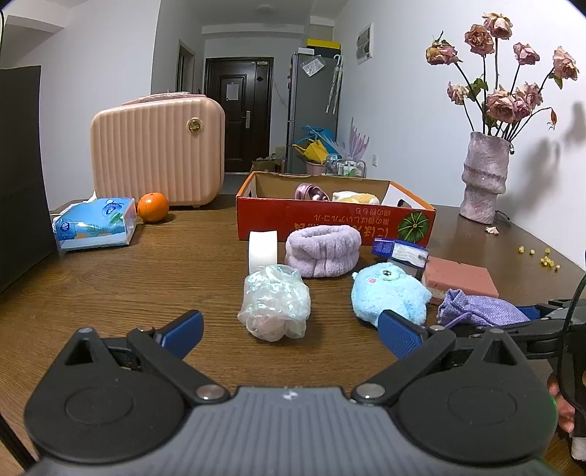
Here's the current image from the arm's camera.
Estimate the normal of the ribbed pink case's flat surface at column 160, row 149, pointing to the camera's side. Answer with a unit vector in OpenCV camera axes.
[0.13, 0.40, -0.91]
